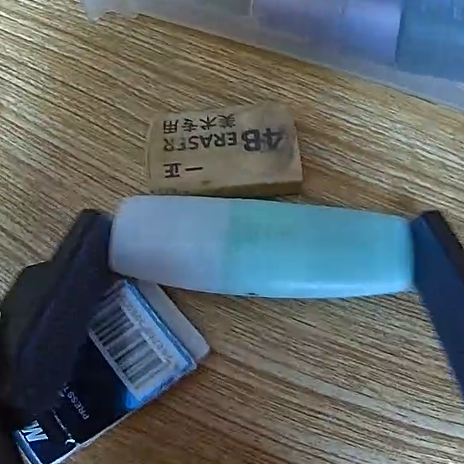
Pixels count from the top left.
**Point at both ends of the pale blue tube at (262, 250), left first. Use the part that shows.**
(111, 233) and (414, 256)

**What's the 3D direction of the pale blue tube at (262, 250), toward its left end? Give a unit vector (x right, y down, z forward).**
(-0.99, -0.09, 0.07)

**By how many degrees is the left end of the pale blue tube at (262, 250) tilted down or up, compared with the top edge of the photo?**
Up by 4°

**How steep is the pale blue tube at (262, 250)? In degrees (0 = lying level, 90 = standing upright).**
1°

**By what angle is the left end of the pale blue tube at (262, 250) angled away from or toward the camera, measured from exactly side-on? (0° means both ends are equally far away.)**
0°

